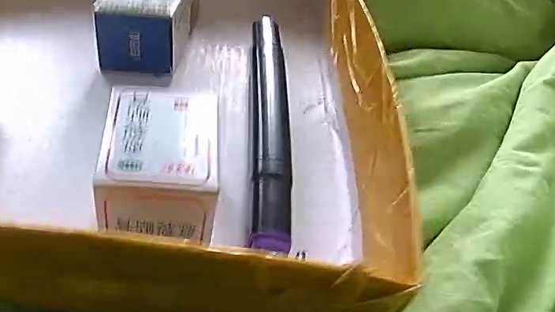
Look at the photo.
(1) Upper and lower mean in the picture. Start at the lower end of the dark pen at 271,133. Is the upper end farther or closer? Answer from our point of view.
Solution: Farther
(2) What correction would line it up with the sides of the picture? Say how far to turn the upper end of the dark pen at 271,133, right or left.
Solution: Turn it 1 degree right
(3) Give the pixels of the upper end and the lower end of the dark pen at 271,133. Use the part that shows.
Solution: 266,16 and 270,251
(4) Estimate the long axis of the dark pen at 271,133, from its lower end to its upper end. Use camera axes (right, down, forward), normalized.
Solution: [0.01, -0.69, 0.73]
